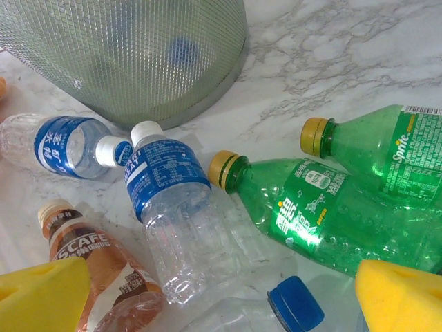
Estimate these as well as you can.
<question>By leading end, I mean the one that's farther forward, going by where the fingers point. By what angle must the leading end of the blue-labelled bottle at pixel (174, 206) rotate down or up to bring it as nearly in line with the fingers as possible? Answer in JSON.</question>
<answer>{"turn": "down", "degrees": 36}</answer>
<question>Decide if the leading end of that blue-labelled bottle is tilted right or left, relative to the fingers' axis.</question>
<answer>Left</answer>
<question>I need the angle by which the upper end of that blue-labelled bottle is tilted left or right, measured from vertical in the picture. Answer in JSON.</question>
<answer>{"direction": "left", "degrees": 20}</answer>
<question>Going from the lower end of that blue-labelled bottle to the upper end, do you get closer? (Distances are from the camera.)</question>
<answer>Nope</answer>
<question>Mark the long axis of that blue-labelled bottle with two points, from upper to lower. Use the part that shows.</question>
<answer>(143, 121) and (206, 293)</answer>
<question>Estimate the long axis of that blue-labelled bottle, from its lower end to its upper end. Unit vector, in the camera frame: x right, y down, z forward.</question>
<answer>[-0.39, -0.80, 0.46]</answer>
